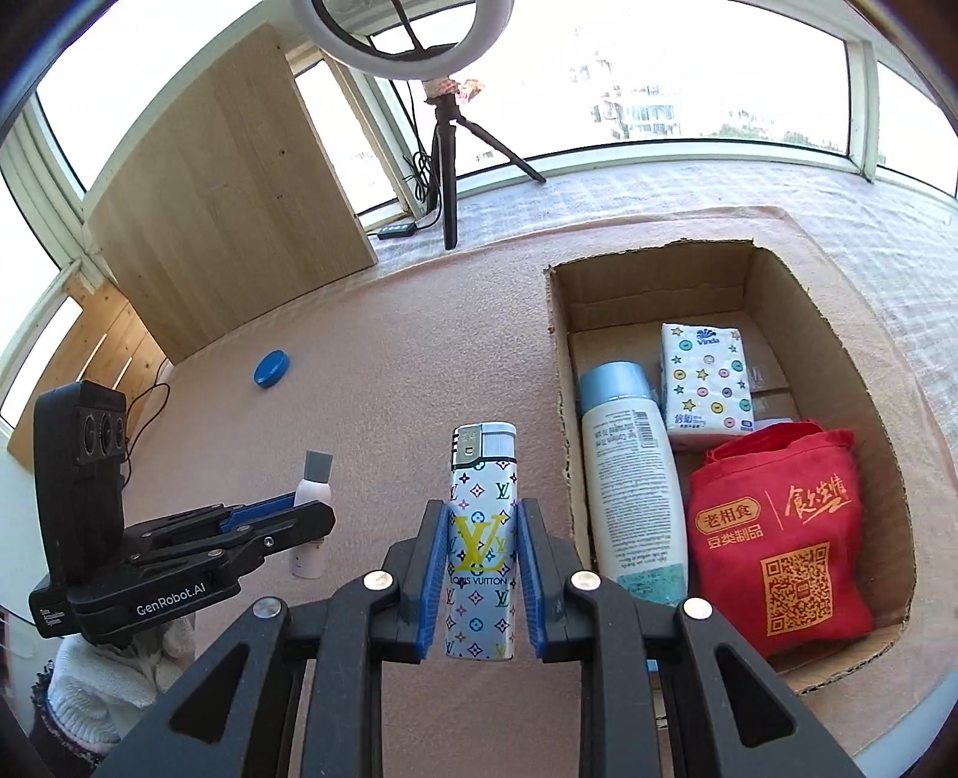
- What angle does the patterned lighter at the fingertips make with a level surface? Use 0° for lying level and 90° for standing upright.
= 15°
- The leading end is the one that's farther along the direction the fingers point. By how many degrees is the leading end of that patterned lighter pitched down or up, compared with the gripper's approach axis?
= up by 57°
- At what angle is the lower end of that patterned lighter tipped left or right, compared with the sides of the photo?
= left by 1°
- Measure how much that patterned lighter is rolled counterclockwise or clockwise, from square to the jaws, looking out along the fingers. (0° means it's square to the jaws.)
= clockwise by 1°
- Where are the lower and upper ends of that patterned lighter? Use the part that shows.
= <481, 659> and <485, 422>
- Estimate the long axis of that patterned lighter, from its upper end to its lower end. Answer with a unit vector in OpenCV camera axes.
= [-0.02, 0.93, -0.37]
